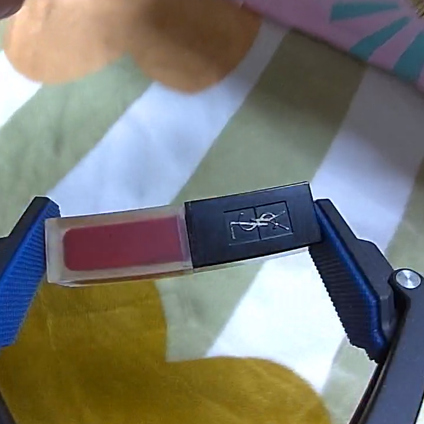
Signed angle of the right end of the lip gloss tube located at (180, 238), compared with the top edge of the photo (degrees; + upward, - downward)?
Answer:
9
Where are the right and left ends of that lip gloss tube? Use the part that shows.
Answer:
(315, 210) and (43, 254)
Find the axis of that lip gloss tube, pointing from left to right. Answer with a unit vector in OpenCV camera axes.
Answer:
(0.98, -0.18, 0.06)
